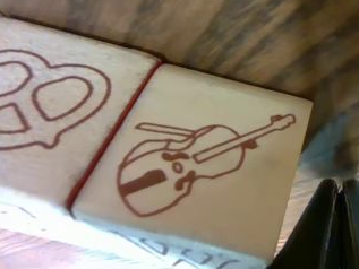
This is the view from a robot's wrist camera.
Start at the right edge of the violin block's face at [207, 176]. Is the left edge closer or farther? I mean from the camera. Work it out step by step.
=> Normal (right, down, forward): (-0.20, -0.27, -0.94)
Result: Farther.
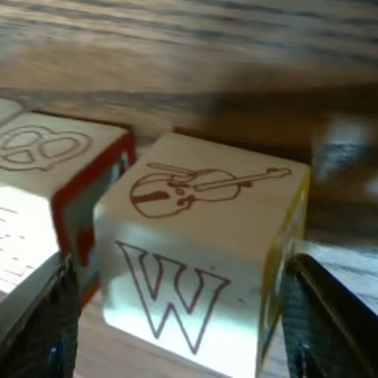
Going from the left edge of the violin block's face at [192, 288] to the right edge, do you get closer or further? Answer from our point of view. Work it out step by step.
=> Normal (right, down, forward): (-0.38, 0.49, -0.79)
Result: Closer.
